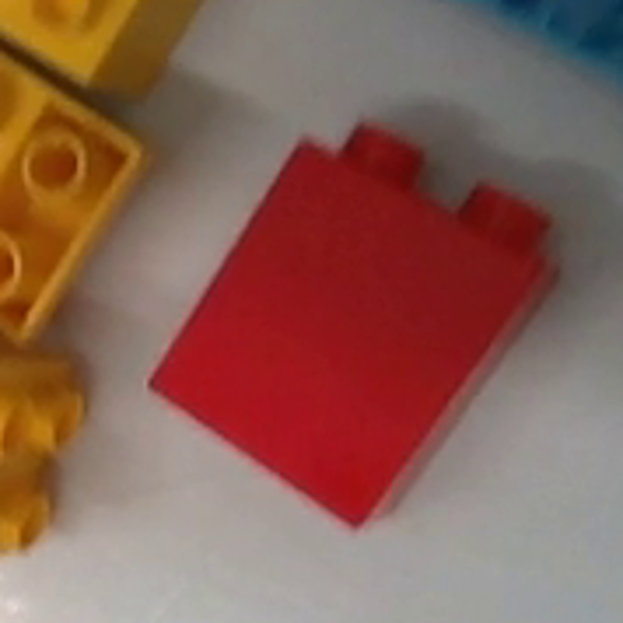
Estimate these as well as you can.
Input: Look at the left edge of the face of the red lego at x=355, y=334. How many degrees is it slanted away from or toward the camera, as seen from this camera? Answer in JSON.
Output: {"direction": "away", "degrees": 14}
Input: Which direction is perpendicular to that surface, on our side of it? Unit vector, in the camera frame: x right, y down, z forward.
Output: x=-0.26, y=-0.01, z=-0.96
